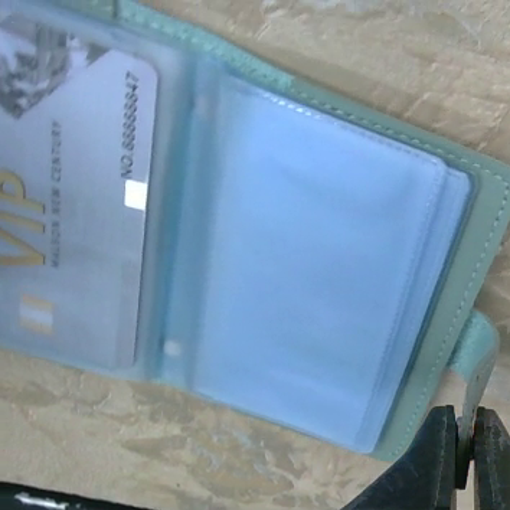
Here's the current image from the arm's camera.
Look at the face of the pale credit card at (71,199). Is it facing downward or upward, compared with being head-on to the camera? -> Downward.
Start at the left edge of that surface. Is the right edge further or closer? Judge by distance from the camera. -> Closer.
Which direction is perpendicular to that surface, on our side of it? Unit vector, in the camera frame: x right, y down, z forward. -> (-0.35, 0.32, -0.88)
